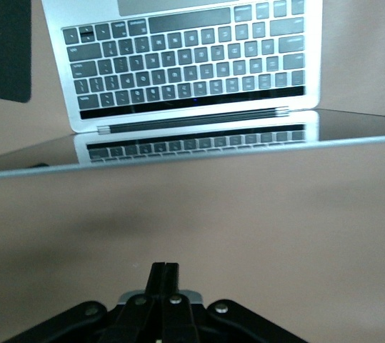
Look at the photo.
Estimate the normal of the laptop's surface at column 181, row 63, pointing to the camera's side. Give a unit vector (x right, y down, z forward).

(0.00, 0.30, -0.95)

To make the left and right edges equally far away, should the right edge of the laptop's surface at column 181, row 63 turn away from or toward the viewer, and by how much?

turn it away from the viewer by 2°

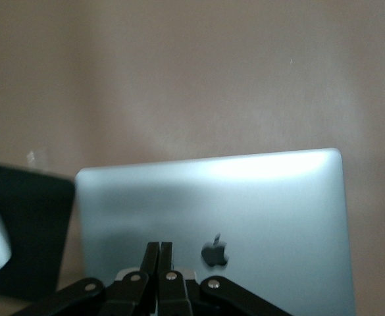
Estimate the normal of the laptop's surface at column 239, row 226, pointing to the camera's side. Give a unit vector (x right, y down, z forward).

(0.02, -0.01, -1.00)

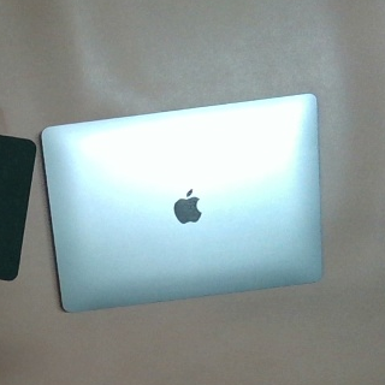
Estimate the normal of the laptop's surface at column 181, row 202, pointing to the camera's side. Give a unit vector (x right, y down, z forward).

(0.31, 0.01, -0.95)

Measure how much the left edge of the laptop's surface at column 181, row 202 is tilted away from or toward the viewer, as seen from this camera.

toward the viewer by 17°

